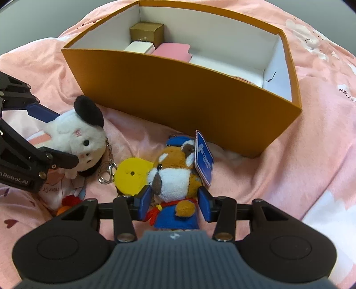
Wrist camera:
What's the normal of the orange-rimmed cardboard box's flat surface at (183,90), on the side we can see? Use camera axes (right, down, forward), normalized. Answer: x=-0.37, y=0.82, z=-0.44
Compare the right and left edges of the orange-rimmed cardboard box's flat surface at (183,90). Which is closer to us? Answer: right
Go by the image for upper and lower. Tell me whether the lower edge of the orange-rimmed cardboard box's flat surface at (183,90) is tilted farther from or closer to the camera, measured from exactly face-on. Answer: farther
